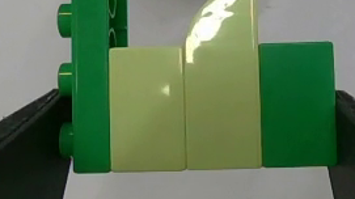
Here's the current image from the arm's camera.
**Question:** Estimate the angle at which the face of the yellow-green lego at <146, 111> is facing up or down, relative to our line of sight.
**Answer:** up by 1 degree

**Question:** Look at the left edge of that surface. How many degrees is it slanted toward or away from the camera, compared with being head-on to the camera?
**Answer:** away by 10 degrees

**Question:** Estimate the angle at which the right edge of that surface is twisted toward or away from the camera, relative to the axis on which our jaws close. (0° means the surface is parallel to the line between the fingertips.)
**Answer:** toward by 2 degrees

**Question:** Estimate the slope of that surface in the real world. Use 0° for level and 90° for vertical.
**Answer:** 28 degrees

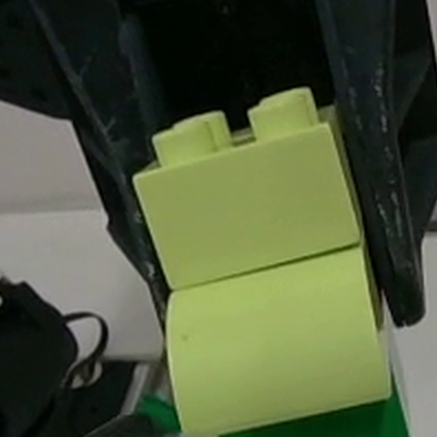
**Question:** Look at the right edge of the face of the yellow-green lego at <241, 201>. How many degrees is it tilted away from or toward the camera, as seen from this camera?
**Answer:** toward by 11 degrees

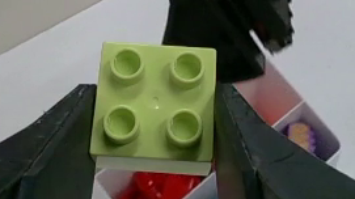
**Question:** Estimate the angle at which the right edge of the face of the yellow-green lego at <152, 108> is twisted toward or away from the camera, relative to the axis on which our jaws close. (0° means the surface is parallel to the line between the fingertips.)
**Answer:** away by 1 degree

